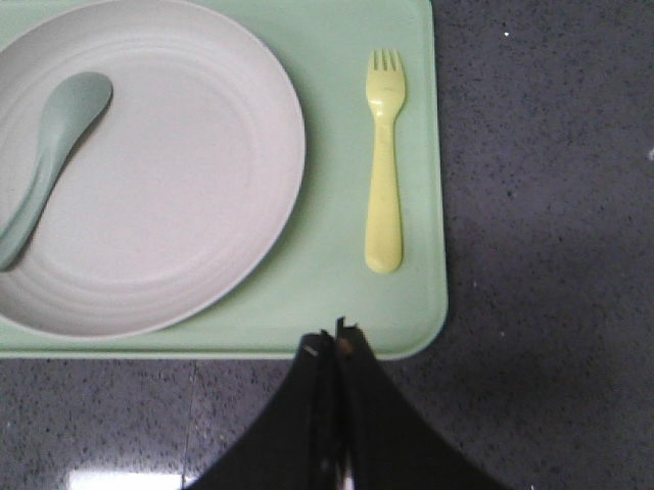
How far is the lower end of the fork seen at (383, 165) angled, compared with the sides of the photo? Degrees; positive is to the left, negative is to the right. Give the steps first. Ends: lower (384, 273); upper (383, 49)
Result: 0
